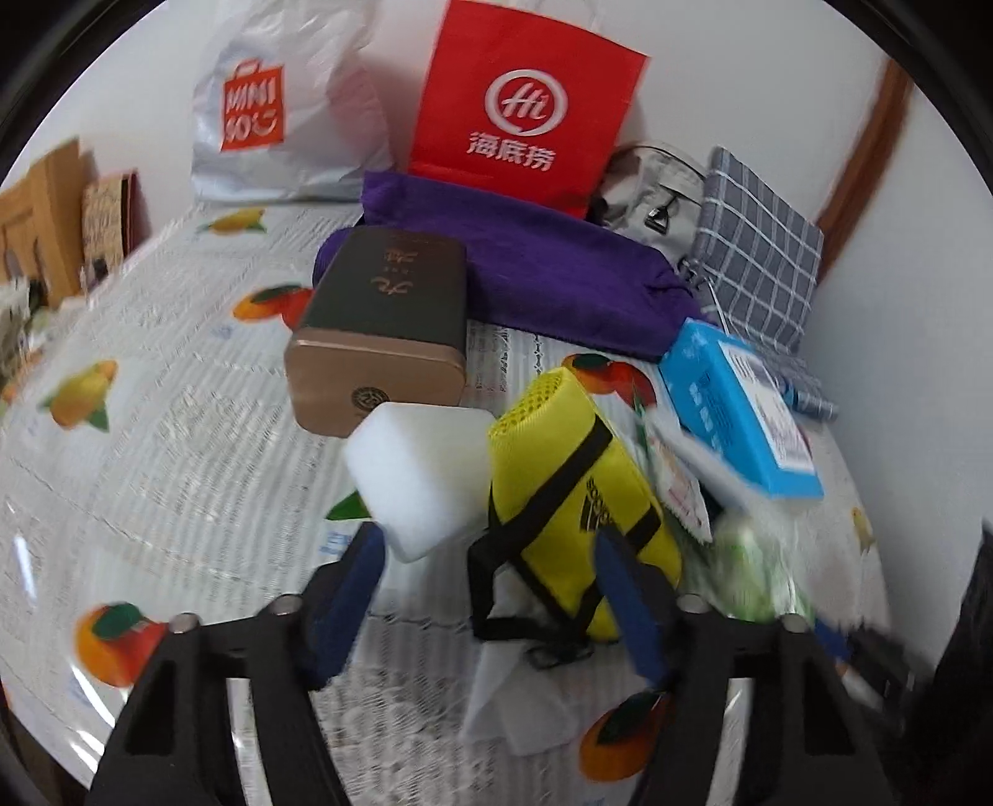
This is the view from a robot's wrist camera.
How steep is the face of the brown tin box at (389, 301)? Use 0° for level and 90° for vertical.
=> 1 degree
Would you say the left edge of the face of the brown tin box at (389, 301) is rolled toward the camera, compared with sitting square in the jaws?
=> yes
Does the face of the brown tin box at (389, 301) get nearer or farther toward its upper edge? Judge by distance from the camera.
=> farther
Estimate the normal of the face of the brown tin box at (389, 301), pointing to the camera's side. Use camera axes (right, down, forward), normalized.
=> (0.27, -0.62, -0.74)
